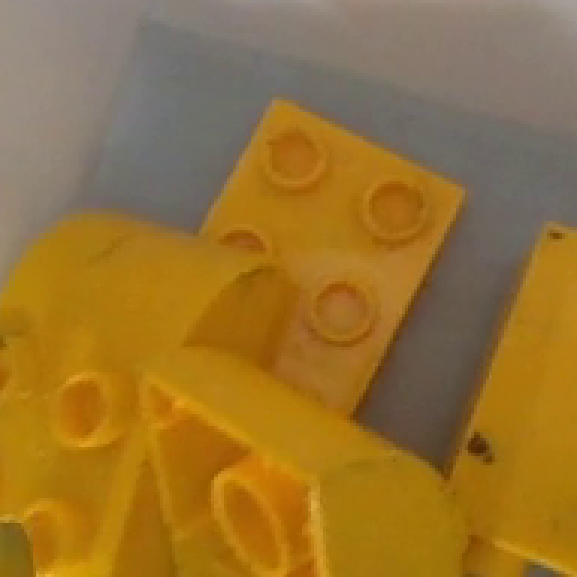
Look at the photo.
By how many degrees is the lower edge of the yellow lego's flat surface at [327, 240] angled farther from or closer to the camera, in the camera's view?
Closer by 10°
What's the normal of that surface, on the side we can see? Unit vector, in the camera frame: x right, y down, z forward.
[-0.01, -0.14, -0.99]
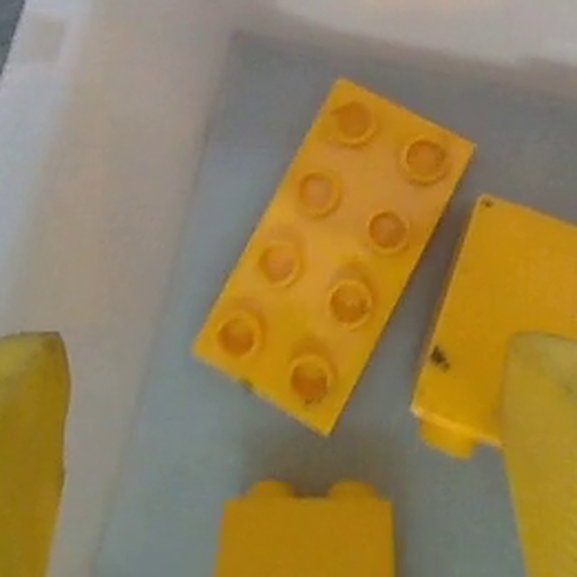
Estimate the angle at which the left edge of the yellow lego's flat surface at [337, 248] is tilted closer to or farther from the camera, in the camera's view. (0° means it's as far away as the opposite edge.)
Farther by 3°
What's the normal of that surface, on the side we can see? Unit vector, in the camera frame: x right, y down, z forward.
[-0.10, 0.01, -1.00]
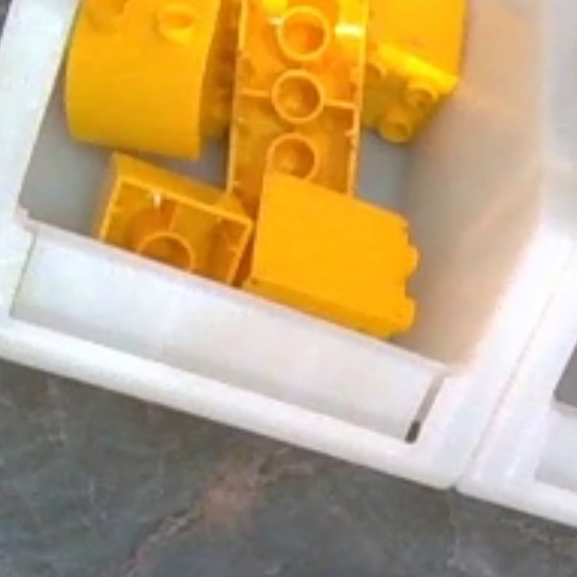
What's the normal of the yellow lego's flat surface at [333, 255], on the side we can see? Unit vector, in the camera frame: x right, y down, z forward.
[0.38, -0.47, -0.80]
